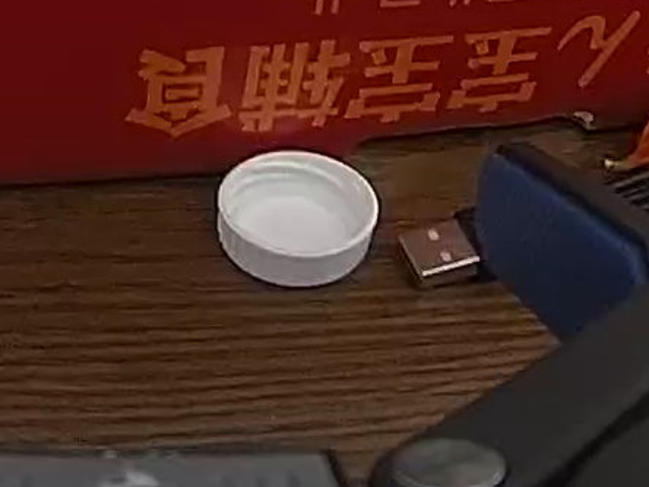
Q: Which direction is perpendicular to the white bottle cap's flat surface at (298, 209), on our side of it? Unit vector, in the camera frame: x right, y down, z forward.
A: [0.15, -0.68, -0.71]
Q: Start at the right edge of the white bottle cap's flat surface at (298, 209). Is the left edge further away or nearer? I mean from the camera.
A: nearer
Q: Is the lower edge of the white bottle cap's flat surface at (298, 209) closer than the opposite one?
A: yep
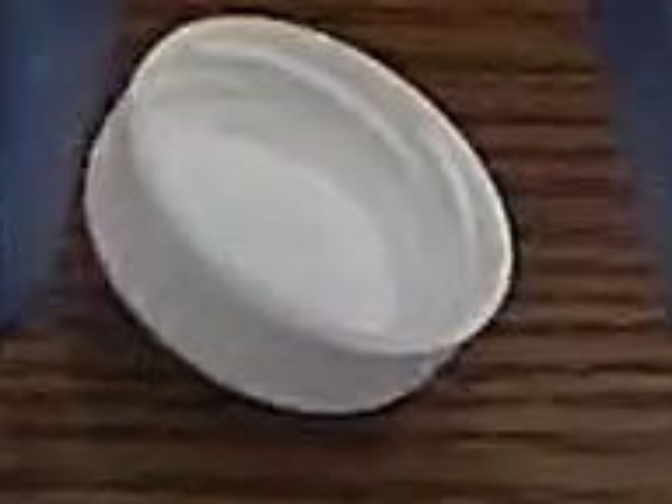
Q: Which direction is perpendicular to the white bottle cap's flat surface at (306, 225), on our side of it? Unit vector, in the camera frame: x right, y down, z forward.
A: [0.36, -0.41, -0.84]
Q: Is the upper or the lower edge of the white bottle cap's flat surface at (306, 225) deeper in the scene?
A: the upper edge
